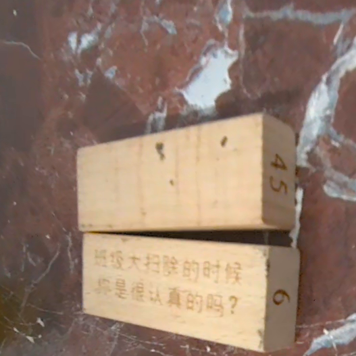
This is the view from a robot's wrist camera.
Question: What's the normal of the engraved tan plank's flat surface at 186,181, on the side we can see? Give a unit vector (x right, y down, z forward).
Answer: (-0.74, -0.13, -0.66)

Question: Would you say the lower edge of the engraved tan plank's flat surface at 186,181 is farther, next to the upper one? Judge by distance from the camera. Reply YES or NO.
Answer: NO

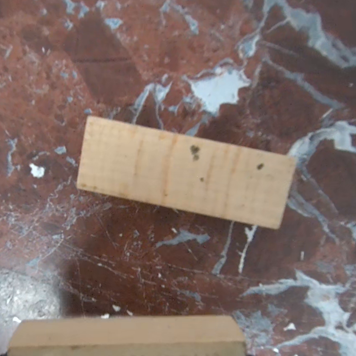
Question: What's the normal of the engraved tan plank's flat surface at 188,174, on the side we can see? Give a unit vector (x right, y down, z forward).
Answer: (0.15, 0.06, -0.99)

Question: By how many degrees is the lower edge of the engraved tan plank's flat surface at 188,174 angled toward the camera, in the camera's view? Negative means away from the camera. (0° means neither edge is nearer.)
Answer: -3

